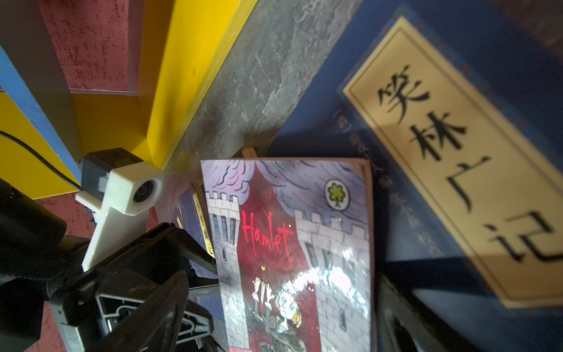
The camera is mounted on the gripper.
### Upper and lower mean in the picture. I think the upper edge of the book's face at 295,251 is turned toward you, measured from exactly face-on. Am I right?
yes

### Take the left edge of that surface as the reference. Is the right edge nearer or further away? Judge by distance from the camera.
nearer

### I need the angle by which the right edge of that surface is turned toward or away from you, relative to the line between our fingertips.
41° toward

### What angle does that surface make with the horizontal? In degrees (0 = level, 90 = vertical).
9°

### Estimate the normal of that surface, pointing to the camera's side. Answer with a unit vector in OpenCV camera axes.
x=-0.63, y=0.18, z=-0.75

